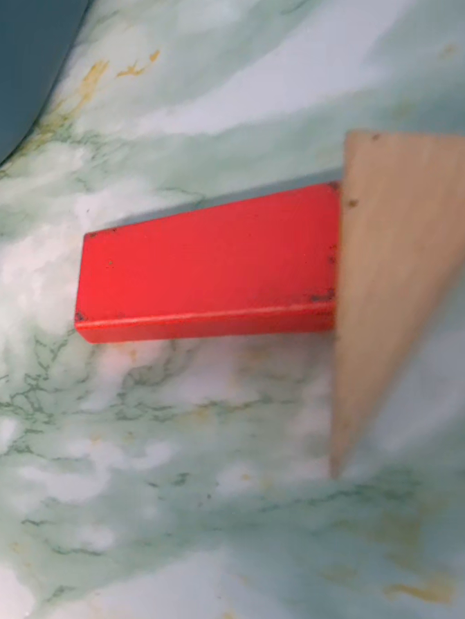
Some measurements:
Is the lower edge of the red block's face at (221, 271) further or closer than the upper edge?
Closer.
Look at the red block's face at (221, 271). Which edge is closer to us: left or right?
Right.
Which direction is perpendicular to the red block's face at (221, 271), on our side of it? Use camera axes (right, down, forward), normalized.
(-0.11, -0.32, -0.94)
